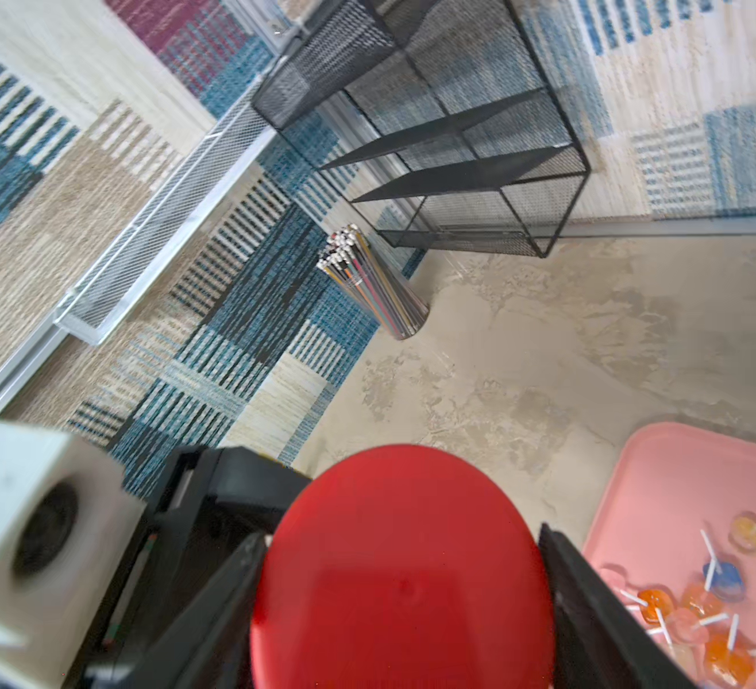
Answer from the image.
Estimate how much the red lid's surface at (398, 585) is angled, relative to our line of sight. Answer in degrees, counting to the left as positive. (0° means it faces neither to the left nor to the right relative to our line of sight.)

0

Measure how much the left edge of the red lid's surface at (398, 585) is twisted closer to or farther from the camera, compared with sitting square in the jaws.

Closer to the camera by 1 degree.

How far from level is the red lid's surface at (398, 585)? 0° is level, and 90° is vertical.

40 degrees.

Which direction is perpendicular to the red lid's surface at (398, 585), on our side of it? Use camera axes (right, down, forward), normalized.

[-0.04, -0.55, -0.84]

